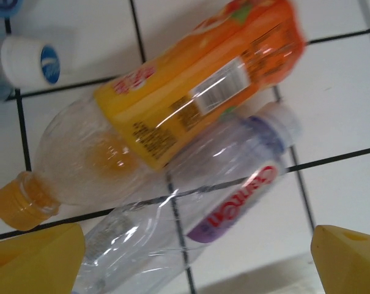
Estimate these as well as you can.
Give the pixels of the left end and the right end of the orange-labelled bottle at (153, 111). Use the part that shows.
(3, 220) and (294, 10)

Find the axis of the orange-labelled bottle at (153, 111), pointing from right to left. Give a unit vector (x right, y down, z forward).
(-0.81, 0.59, -0.03)

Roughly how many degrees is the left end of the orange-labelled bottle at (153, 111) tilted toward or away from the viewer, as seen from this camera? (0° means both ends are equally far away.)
toward by 1°

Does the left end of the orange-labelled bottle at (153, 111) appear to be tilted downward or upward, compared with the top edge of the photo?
down

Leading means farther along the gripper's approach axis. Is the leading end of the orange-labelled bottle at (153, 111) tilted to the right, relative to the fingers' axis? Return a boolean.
true

